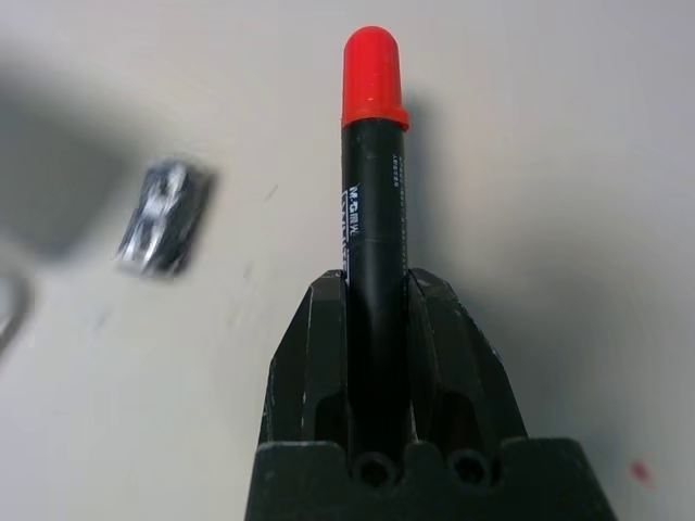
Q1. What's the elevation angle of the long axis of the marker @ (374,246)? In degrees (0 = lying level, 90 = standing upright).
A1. 1°.

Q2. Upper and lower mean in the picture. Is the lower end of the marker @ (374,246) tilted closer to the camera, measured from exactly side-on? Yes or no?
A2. Yes.

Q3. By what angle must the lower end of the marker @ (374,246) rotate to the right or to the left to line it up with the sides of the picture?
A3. Turn it to the left by 1°.

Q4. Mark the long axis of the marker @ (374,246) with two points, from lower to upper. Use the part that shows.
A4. (377,460) and (370,27)

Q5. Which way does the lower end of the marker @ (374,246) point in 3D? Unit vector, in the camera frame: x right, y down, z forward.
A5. [0.00, 0.97, -0.22]

